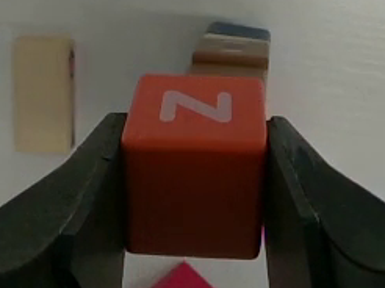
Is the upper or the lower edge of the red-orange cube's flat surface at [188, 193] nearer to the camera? Upper
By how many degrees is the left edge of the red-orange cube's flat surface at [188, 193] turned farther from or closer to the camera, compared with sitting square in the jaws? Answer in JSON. {"direction": "farther", "degrees": 3}
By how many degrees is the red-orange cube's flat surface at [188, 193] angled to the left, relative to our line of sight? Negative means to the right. 4
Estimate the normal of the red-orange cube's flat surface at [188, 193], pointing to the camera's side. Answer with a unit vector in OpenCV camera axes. [-0.06, 0.56, -0.83]
